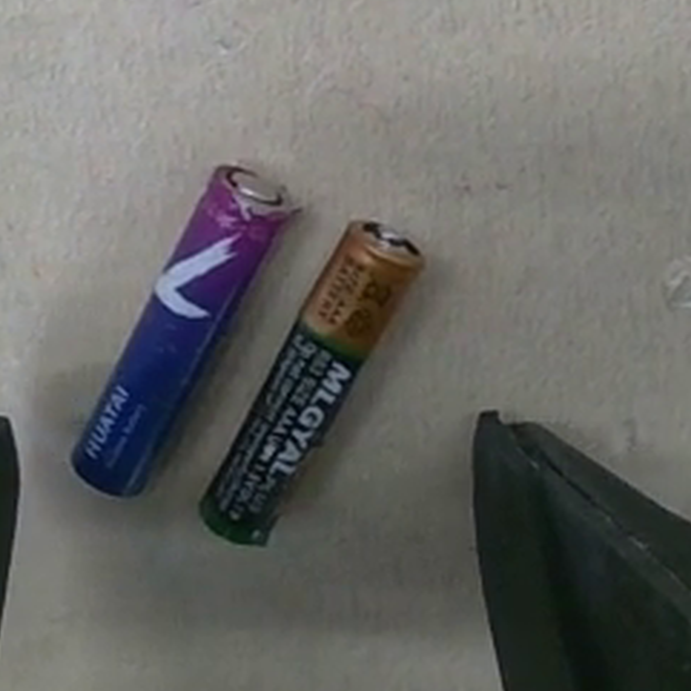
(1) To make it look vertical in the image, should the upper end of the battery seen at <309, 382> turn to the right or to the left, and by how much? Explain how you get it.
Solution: Ends: upper <397, 231>; lower <220, 535>
Result: Turn it left by 30 degrees
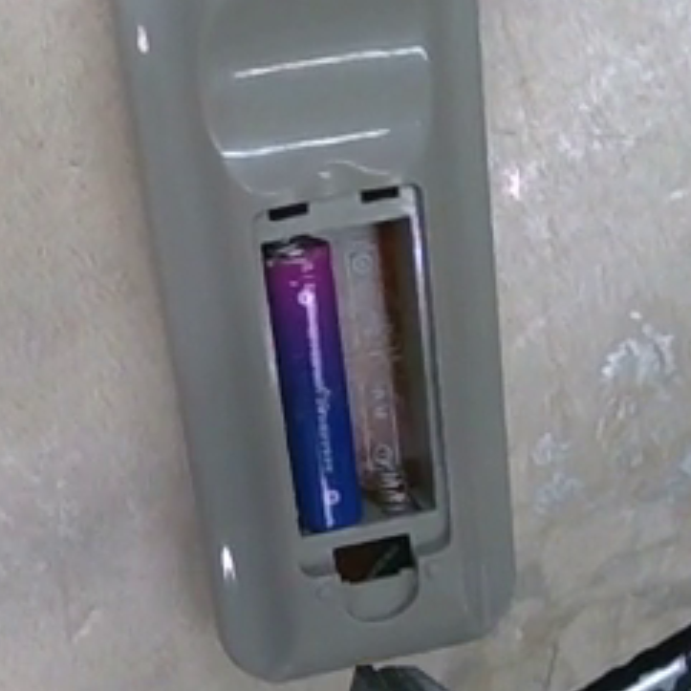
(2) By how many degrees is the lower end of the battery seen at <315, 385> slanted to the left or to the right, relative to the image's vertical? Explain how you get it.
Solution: Ends: lower <332, 530>; upper <297, 237>
Result: Right by 7 degrees
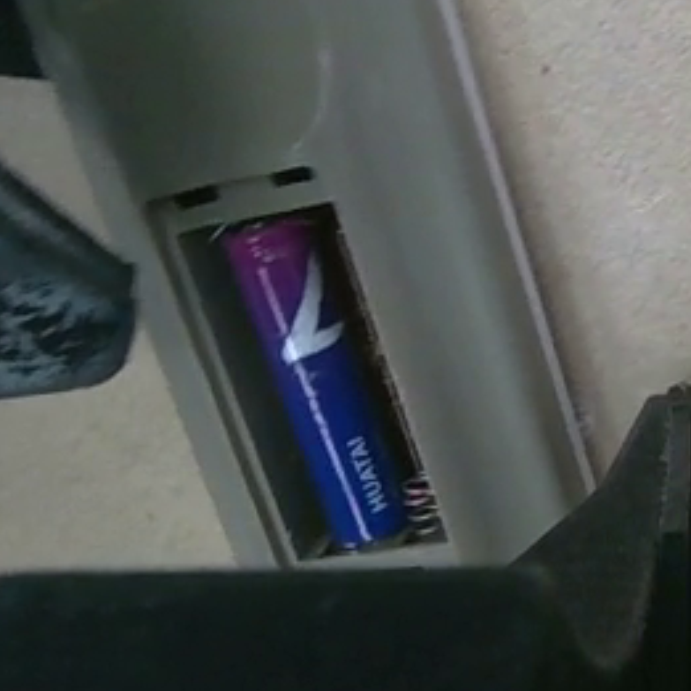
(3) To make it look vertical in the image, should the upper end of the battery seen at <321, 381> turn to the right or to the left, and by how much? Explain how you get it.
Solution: Ends: upper <261, 218>; lower <381, 545>
Result: Turn it right by 20 degrees
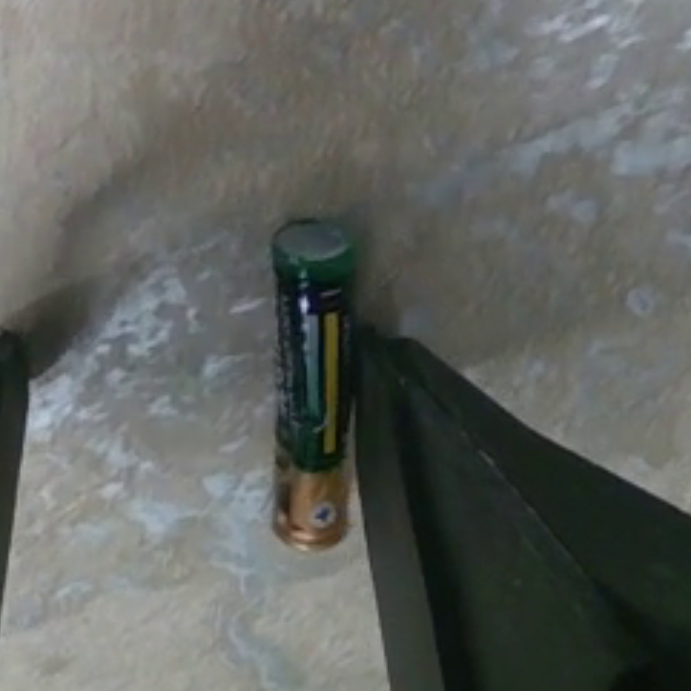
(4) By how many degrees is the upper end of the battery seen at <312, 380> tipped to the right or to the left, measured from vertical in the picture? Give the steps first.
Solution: Ends: upper <314, 219>; lower <309, 549>
Result: Right by 1 degree
